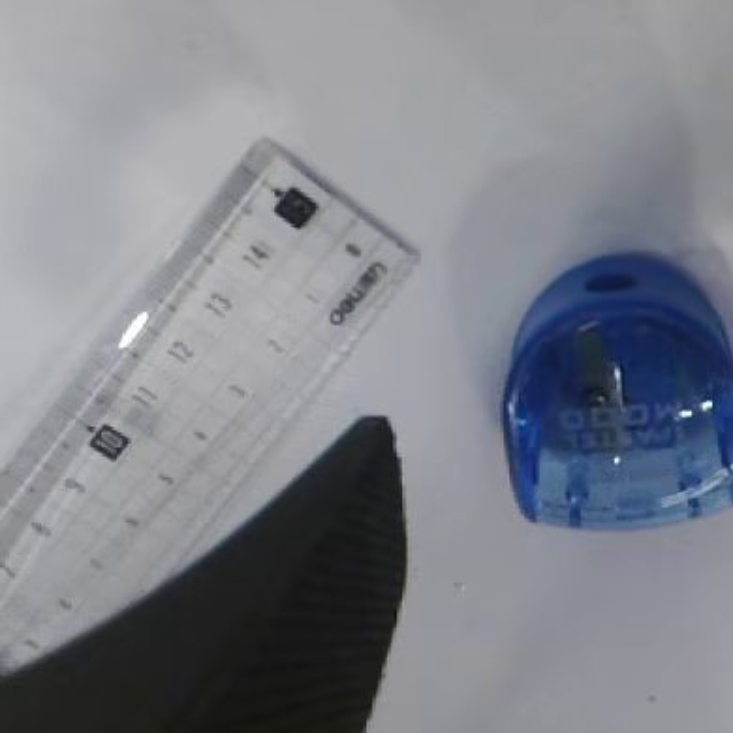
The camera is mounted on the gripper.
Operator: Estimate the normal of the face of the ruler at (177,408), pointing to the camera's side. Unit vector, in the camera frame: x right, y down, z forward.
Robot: [-0.24, 0.44, -0.87]
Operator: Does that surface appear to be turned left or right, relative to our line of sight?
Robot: Left.
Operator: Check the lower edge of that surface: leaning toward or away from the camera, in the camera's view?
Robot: Away.
